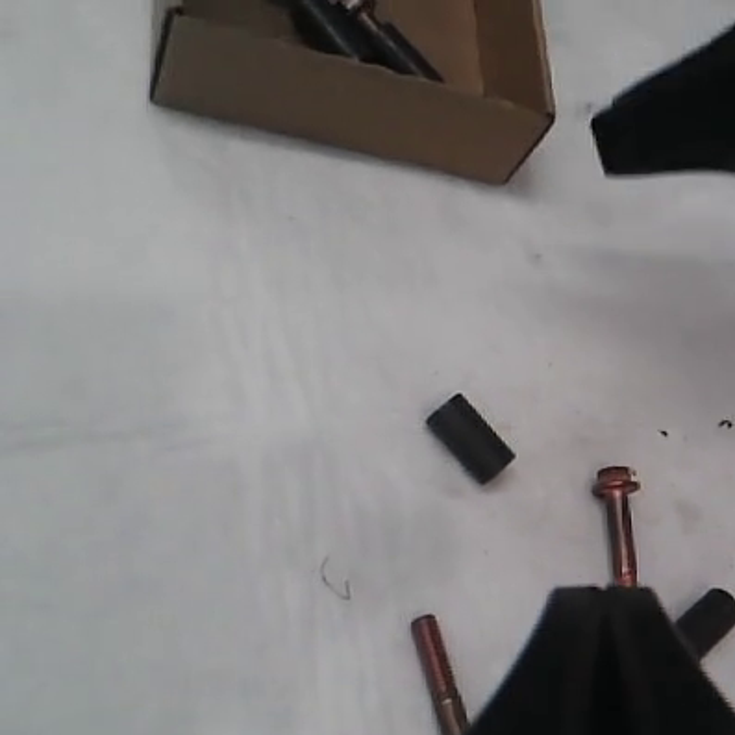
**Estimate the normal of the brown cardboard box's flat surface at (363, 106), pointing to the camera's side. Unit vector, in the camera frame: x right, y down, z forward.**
[0.05, 0.91, -0.42]

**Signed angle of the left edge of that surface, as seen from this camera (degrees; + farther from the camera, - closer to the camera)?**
-2

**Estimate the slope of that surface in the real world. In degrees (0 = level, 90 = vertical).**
89 degrees.

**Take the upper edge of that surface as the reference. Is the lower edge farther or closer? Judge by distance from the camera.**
Farther.

